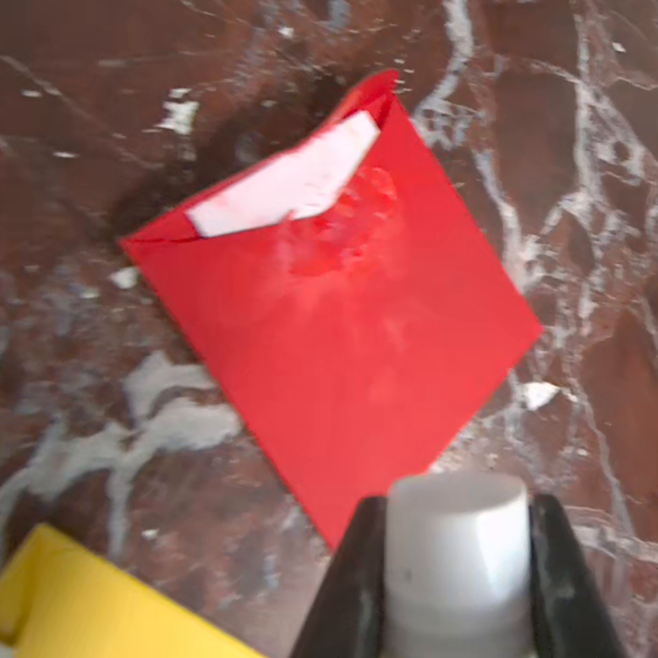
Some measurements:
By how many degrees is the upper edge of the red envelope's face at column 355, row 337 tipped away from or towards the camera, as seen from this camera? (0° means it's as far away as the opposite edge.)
7° away
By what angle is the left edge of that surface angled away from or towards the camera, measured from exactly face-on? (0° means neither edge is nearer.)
25° towards
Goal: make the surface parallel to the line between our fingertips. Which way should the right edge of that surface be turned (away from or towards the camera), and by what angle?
turn it 35° towards the camera
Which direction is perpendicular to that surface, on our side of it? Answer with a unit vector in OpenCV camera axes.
(0.38, -0.12, -0.92)
